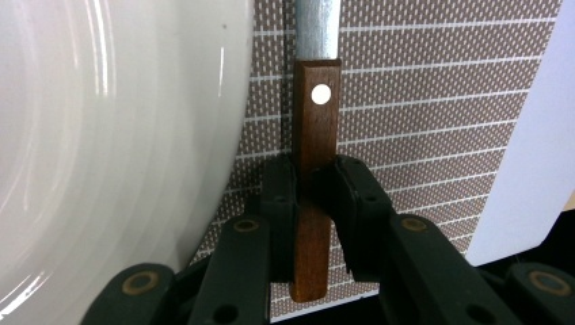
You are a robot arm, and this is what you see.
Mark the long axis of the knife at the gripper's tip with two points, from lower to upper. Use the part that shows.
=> (307, 302) and (318, 0)
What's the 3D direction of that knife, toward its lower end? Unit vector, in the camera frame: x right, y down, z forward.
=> [0.00, 0.93, 0.38]
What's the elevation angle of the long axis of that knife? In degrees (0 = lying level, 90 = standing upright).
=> 5 degrees
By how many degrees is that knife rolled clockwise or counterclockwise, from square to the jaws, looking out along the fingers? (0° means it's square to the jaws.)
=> 0 degrees
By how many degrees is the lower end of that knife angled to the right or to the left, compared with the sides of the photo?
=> Left by 2 degrees
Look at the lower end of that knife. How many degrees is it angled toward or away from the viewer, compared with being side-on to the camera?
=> Away by 26 degrees
